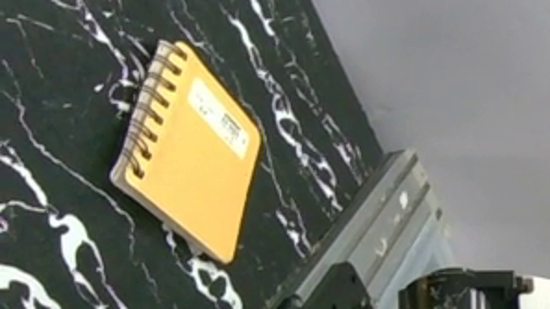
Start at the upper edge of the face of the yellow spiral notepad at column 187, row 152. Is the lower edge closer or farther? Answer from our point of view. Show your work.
Normal (right, down, forward): [0.85, -0.21, -0.49]
Result: closer

